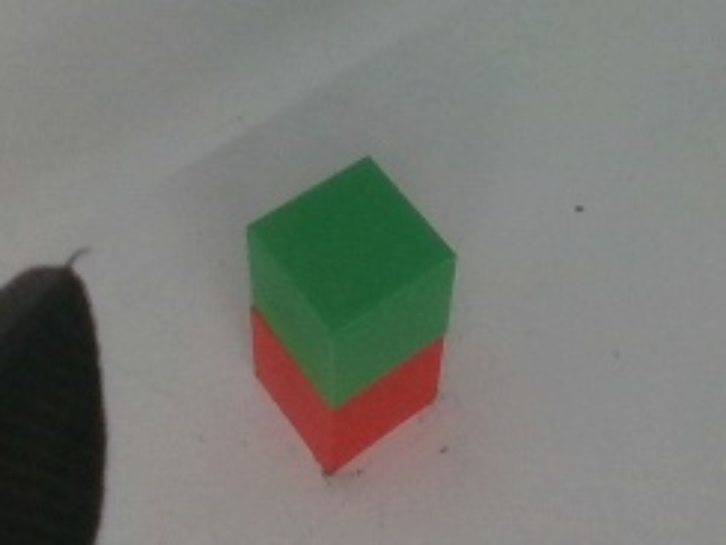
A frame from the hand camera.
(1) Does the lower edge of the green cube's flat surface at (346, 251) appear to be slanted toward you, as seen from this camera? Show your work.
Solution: Normal (right, down, forward): (-0.04, -0.52, -0.85)
Result: yes
